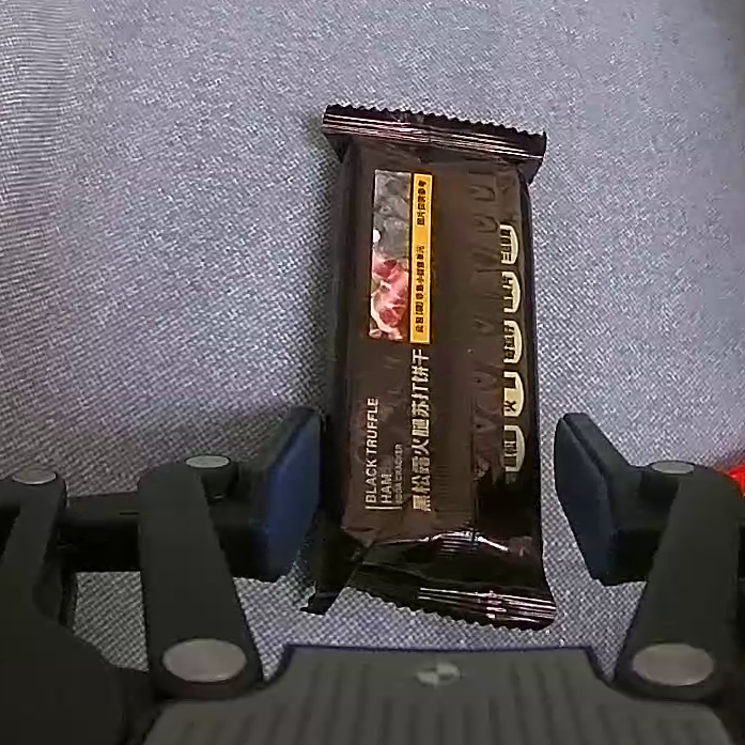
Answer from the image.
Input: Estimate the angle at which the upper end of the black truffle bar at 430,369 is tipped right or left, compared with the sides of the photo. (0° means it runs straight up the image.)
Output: right by 1°
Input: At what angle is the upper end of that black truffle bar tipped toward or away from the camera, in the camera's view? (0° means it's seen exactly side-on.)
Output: away by 18°
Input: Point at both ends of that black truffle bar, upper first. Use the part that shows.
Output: 436,101 and 426,635
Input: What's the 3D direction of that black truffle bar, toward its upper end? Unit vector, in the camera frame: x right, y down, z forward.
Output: [0.04, -0.96, 0.27]
